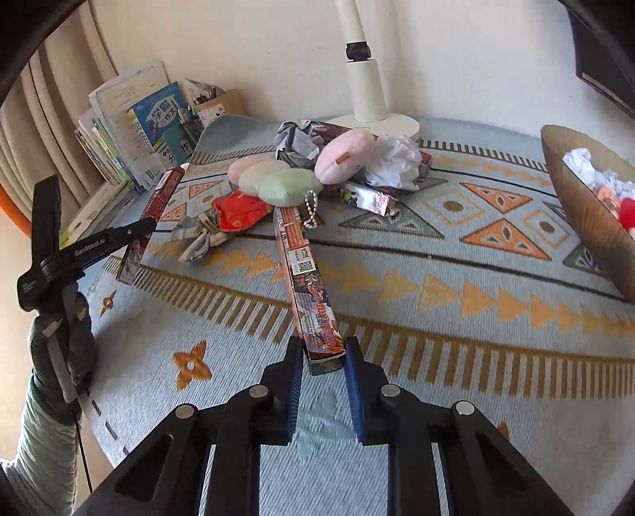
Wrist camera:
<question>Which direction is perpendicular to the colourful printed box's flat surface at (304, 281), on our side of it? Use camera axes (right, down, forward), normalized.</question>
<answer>x=-0.13, y=-0.66, z=-0.74</answer>
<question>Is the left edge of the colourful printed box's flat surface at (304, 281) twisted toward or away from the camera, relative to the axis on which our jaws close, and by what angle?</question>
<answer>Away by 7 degrees.</answer>
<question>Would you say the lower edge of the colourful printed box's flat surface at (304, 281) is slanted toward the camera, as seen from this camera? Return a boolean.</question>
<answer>True</answer>
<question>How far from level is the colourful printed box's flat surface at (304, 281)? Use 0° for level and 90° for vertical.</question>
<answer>6 degrees.</answer>
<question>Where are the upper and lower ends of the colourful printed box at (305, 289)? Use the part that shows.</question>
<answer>(283, 206) and (330, 372)</answer>
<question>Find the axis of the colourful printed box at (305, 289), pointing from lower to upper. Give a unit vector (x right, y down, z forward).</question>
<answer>x=-0.25, y=-0.70, z=0.67</answer>
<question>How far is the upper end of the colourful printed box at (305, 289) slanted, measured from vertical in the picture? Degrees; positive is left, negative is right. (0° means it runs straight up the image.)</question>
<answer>16</answer>
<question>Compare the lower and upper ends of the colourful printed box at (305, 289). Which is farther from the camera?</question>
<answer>Upper.</answer>
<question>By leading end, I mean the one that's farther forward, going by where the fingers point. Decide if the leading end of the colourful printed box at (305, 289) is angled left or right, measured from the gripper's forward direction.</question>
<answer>Left.</answer>
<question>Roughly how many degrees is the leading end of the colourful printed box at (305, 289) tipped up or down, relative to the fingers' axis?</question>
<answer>Up by 36 degrees.</answer>
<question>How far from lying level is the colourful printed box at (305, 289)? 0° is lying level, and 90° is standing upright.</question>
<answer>1 degree.</answer>
